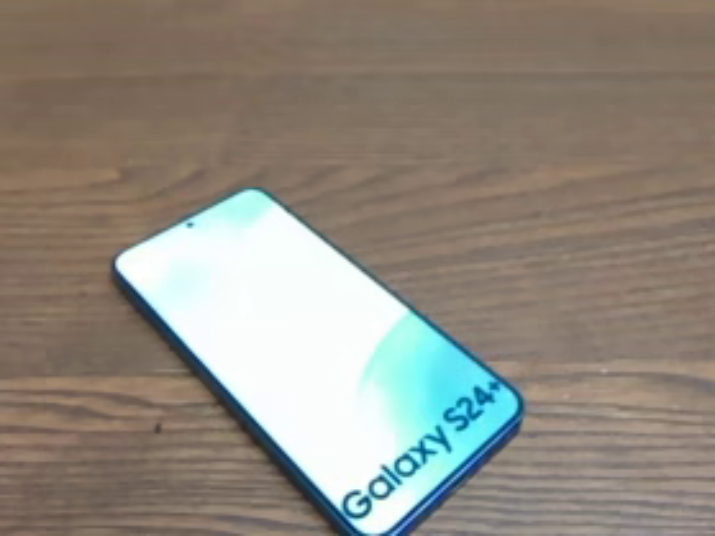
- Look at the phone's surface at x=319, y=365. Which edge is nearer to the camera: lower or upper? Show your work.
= Normal (right, down, forward): (0.00, -0.71, -0.71)
Result: Lower.
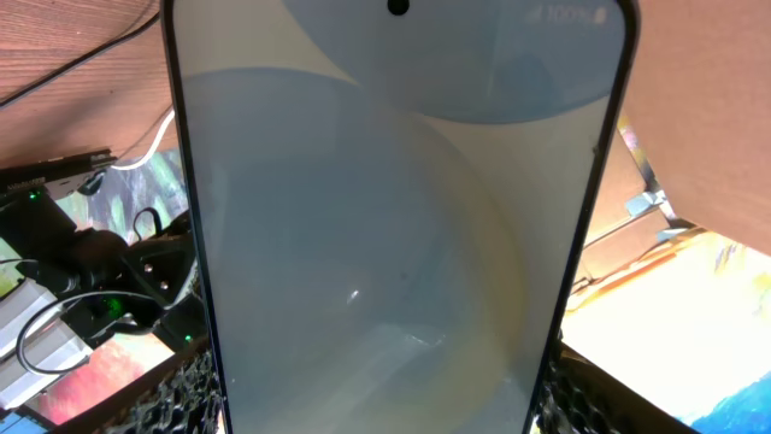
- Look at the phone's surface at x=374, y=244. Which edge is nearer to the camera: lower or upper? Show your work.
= Normal (right, down, forward): (-0.01, 0.34, -0.94)
Result: Upper.
